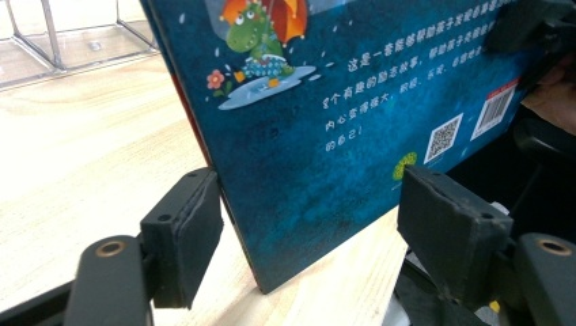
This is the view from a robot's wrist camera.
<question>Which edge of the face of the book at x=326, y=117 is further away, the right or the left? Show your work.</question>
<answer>Normal (right, down, forward): (0.53, 0.47, -0.71)
Result: Right</answer>
